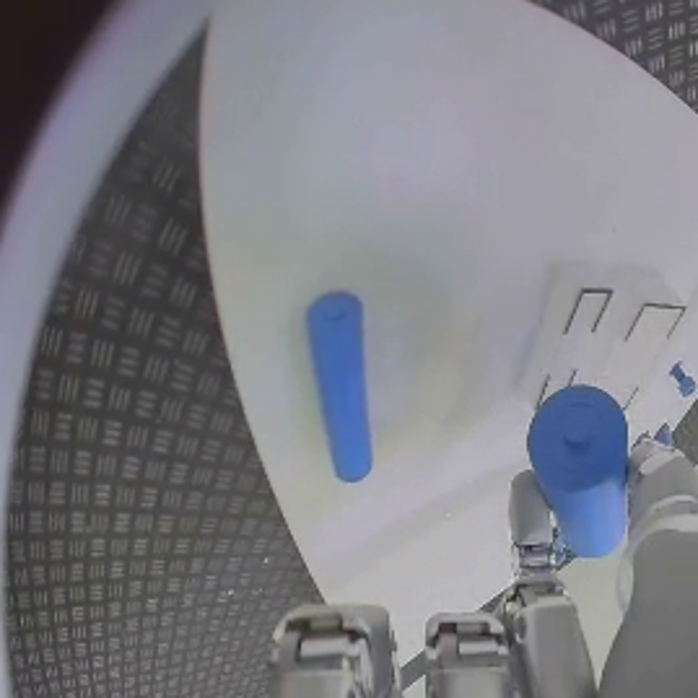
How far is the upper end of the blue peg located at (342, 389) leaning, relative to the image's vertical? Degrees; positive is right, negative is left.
-7
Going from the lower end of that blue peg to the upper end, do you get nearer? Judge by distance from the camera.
yes
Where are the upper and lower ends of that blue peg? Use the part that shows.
(333, 292) and (356, 482)
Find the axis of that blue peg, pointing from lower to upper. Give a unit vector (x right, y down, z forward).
(-0.11, -0.82, -0.56)
